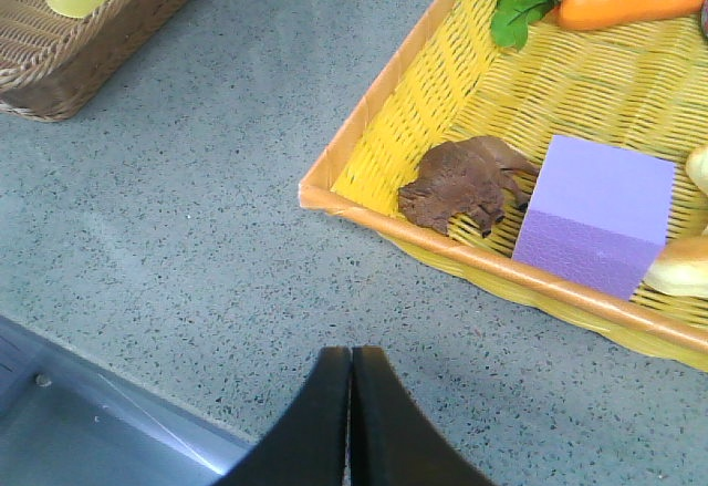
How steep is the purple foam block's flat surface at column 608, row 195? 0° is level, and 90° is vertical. 6 degrees
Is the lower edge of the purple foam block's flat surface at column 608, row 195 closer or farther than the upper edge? closer
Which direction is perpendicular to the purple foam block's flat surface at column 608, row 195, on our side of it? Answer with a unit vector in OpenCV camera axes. x=-0.03, y=-0.63, z=-0.78
